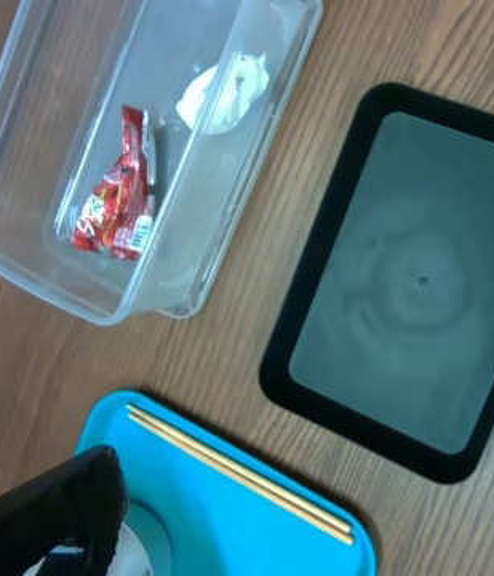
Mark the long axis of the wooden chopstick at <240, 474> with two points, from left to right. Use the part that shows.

<124, 408> and <354, 538>

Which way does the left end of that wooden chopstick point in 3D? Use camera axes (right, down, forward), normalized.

[-0.82, -0.39, 0.42]

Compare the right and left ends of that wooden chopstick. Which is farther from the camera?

the left end

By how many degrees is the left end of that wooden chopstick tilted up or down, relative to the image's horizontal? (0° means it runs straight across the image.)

up by 29°

